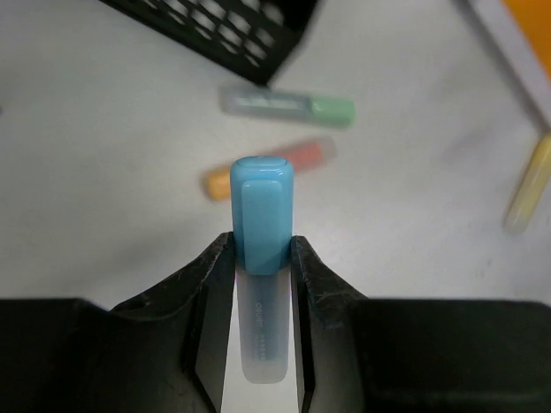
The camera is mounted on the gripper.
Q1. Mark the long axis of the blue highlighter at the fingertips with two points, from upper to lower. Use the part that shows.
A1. [261, 156] and [266, 383]

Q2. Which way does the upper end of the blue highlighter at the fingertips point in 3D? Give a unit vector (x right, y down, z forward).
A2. x=0.00, y=-0.87, z=-0.49

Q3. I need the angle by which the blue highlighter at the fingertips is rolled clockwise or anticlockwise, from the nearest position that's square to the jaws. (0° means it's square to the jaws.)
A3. 0°

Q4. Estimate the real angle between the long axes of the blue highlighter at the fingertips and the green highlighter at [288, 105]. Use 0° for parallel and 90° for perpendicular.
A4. 81°

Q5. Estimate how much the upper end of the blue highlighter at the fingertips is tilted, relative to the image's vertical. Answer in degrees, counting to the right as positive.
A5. -1

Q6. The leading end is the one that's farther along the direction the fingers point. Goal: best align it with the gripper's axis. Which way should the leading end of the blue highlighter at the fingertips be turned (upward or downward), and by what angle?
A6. turn it down by 68°

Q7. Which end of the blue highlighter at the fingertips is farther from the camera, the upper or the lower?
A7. lower

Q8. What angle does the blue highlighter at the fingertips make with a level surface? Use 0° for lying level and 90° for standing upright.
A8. 30°

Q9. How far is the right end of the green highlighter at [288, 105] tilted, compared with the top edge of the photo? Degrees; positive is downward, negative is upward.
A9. 7

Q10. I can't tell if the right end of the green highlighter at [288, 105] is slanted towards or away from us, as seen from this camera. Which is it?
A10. away

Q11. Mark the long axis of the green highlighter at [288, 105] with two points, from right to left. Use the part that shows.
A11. [355, 114] and [221, 97]

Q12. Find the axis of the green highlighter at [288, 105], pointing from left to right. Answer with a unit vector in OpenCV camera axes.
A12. x=0.98, y=0.06, z=0.20

